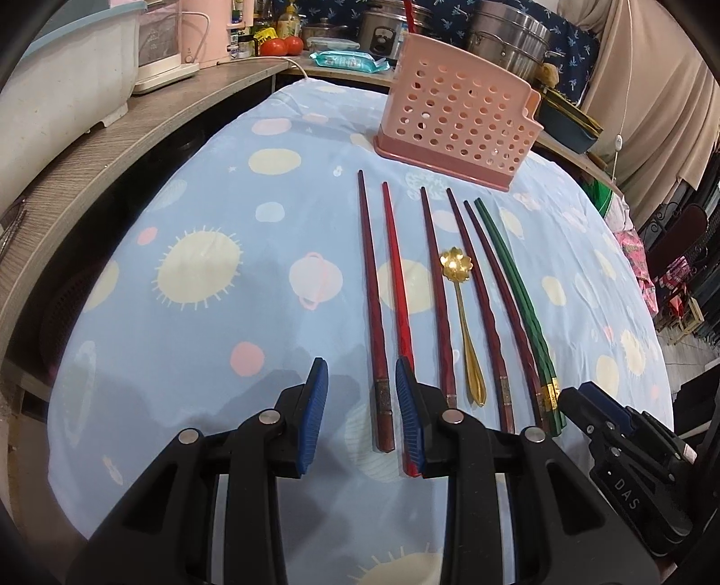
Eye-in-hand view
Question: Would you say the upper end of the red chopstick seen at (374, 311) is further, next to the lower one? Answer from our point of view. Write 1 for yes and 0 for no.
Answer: 1

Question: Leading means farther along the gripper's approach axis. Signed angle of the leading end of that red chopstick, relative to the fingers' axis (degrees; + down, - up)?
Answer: -42

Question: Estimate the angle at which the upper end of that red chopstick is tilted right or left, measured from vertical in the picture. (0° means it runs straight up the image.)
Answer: Left by 6 degrees.

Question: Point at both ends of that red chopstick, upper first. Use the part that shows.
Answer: (359, 170) and (387, 452)

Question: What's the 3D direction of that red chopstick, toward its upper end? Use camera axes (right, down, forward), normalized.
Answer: (-0.06, -0.84, 0.54)

